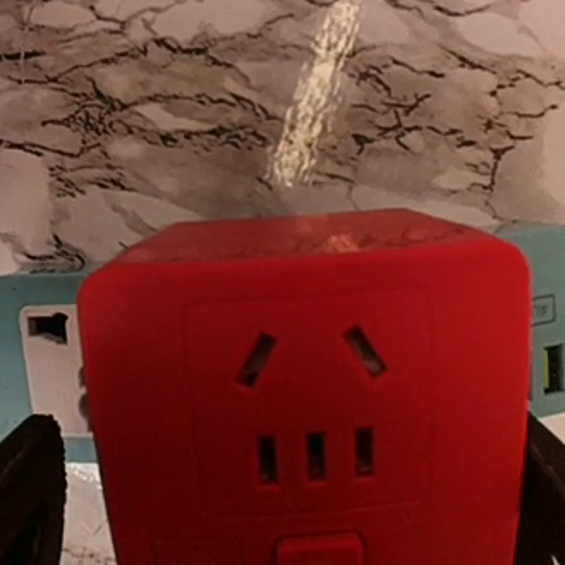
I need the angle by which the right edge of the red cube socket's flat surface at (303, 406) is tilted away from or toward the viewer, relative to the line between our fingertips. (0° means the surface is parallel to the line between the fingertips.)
0°

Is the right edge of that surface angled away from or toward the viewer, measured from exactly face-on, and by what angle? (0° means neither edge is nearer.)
4° away

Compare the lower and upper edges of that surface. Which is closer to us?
upper

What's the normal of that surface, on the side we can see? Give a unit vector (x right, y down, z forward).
[0.04, 0.18, -0.98]

